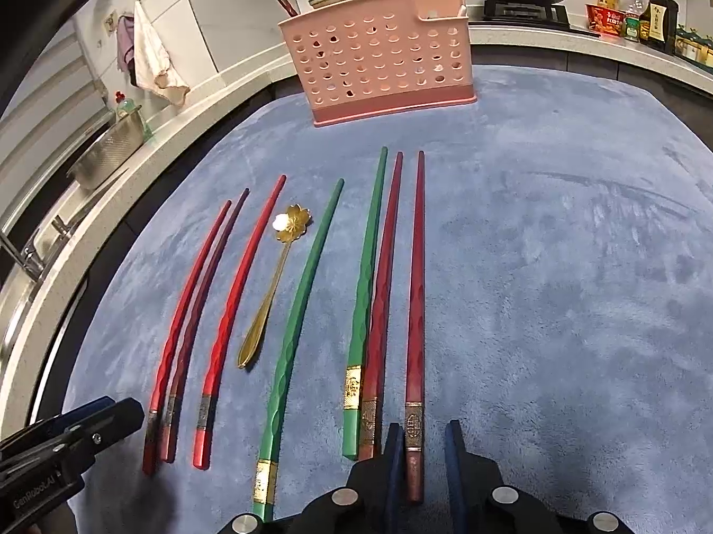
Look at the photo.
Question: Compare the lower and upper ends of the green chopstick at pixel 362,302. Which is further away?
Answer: upper

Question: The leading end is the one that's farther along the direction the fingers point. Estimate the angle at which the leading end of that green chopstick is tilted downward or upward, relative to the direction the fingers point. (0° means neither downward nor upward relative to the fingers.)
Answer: 47° up

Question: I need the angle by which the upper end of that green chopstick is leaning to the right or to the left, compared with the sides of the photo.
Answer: 7° right

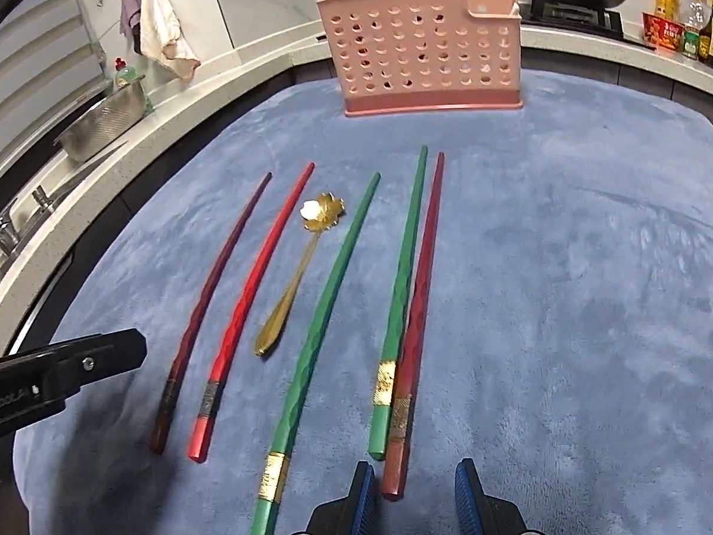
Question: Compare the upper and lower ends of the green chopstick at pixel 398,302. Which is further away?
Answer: upper

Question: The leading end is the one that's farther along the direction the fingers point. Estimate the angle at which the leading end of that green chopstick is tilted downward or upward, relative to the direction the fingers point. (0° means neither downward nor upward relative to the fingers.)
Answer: 46° up

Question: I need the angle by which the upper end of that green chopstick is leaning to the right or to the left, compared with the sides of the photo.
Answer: 9° right

